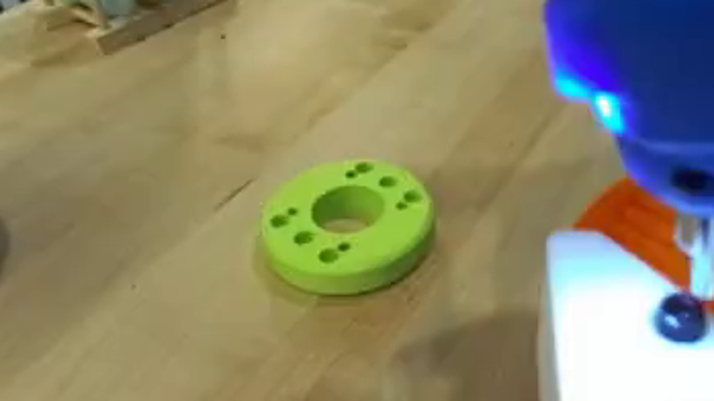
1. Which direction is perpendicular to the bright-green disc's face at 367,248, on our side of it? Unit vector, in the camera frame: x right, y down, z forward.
(-0.10, -0.74, -0.66)
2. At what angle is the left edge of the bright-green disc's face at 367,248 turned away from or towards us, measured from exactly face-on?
8° away.
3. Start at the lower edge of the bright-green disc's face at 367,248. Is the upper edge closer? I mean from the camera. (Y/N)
N
